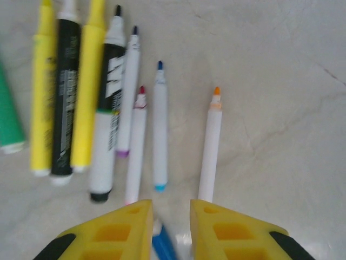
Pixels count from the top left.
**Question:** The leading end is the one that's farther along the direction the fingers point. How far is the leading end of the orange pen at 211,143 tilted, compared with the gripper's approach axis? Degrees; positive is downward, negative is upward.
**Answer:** -75

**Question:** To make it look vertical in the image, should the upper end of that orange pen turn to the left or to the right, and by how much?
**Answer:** Turn it left by 7°.

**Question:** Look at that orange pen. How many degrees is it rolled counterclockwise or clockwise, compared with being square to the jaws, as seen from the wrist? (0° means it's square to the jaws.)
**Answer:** CW by 6°.

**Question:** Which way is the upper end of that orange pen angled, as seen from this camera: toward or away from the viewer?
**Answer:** Toward.

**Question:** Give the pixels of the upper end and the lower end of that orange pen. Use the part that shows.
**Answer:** 218,86 and 204,201

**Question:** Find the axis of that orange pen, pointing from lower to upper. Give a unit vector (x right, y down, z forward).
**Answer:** x=0.09, y=-0.98, z=-0.18

